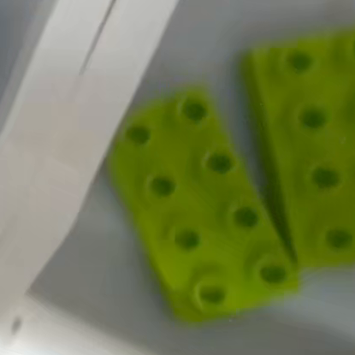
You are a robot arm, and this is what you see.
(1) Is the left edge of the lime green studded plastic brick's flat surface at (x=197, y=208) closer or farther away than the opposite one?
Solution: Closer
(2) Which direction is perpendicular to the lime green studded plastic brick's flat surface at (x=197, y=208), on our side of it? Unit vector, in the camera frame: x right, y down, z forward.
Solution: (0.34, -0.06, -0.94)
